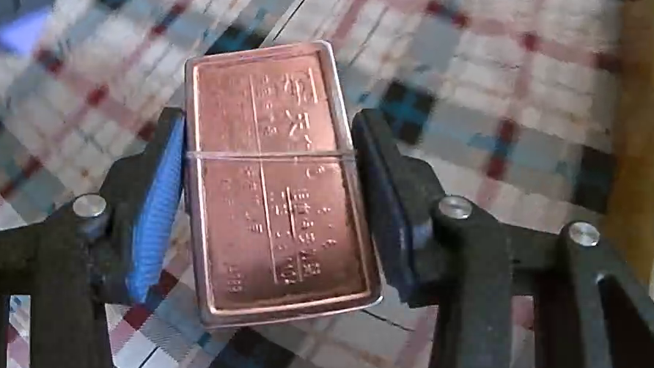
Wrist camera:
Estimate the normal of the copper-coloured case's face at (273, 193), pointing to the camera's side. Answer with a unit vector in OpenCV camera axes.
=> x=0.01, y=-0.29, z=-0.96
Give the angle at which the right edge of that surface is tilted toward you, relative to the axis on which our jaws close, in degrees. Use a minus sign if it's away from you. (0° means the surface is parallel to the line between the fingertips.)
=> 6
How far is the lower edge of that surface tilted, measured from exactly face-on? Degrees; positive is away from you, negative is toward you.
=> -16
